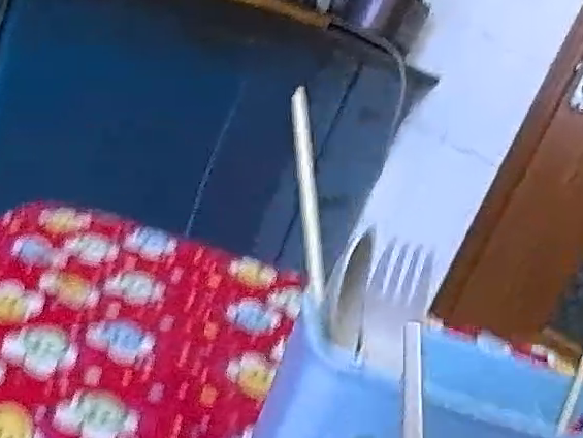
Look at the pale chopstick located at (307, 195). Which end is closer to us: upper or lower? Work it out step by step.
Ends: upper (298, 86); lower (319, 305)
Axis, lower to upper (right, down, forward): x=-0.08, y=-0.88, z=0.47
Result: the lower end
